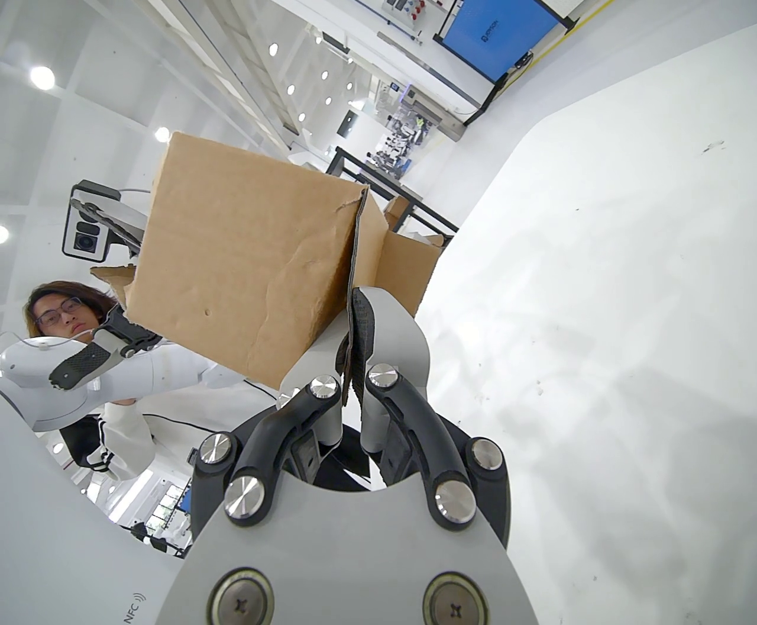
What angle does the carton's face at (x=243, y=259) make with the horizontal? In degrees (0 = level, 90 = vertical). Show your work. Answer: Normal (right, down, forward): x=-0.12, y=0.09, z=-0.99
Up: x=-0.85, y=-0.48, z=-0.22
Result: 73 degrees
